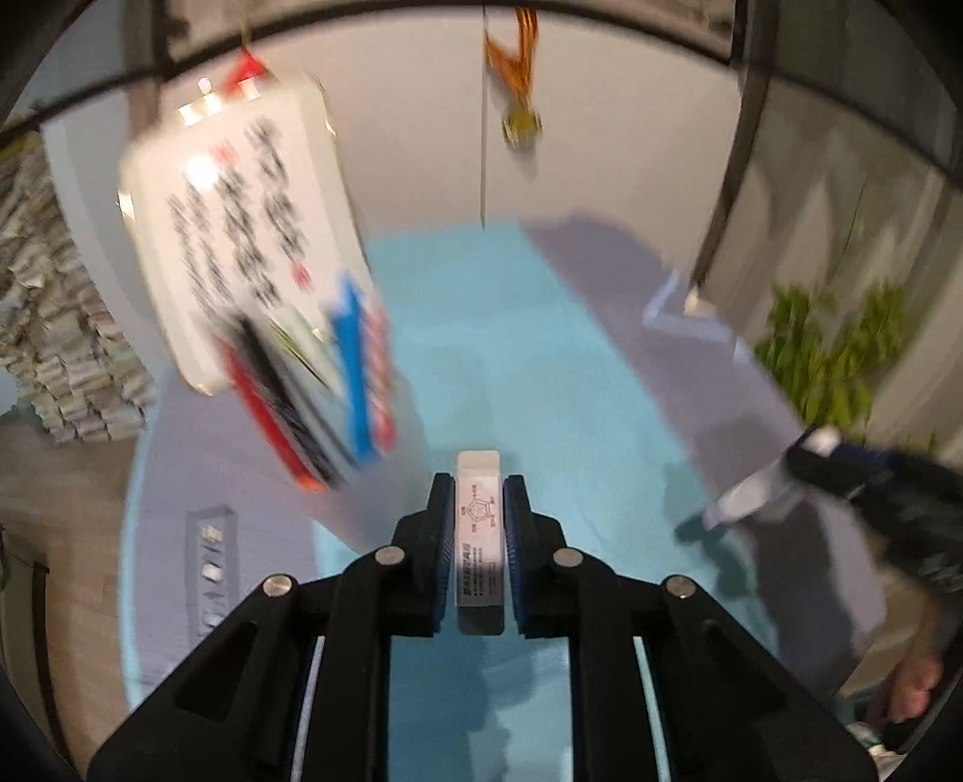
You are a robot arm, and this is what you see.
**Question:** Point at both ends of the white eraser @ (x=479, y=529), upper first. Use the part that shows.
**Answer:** (x=476, y=451) and (x=482, y=606)

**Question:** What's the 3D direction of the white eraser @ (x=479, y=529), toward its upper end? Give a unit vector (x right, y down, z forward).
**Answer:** x=-0.04, y=-0.69, z=0.72

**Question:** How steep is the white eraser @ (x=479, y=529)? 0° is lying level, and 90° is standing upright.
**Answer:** 7 degrees.

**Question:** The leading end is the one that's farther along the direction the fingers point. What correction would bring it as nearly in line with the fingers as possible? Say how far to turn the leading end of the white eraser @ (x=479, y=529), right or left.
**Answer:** Turn it right by 2 degrees.

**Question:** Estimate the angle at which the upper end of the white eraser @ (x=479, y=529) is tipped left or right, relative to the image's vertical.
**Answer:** Left by 2 degrees.

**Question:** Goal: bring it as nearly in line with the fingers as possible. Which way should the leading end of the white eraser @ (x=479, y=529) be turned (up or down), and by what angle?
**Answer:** Turn it down by 29 degrees.

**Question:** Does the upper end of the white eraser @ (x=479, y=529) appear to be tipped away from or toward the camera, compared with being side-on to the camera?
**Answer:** Away.

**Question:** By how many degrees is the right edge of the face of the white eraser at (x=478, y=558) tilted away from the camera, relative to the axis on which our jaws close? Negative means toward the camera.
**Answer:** 0

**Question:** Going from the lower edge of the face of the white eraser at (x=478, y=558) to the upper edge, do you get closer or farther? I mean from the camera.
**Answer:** Farther.

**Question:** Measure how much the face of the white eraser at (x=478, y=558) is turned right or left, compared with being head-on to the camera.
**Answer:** 0 degrees.

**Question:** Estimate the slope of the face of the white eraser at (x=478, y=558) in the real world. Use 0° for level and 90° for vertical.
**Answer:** 8 degrees.

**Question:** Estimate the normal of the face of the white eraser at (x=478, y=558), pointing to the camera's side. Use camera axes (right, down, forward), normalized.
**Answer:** x=0.00, y=-0.74, z=-0.68

